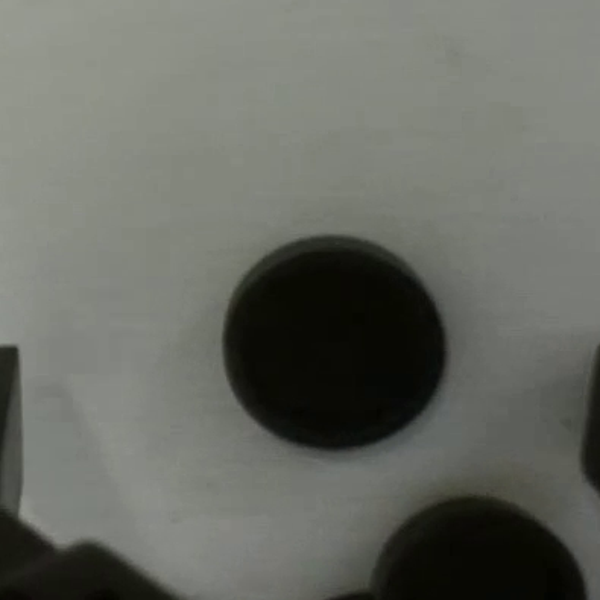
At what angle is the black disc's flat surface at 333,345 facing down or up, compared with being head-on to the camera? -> 18° down
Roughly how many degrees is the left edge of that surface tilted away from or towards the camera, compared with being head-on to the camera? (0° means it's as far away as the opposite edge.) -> 2° towards
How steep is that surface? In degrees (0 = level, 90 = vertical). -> 5°
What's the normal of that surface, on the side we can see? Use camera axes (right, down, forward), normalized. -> x=0.01, y=0.27, z=-0.96
